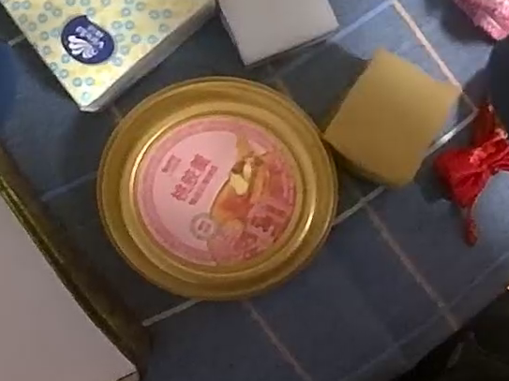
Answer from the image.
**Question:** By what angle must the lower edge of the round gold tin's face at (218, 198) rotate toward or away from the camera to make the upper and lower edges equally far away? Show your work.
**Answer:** Normal (right, down, forward): [0.08, 0.04, -1.00]
Result: turn it 3° toward the camera

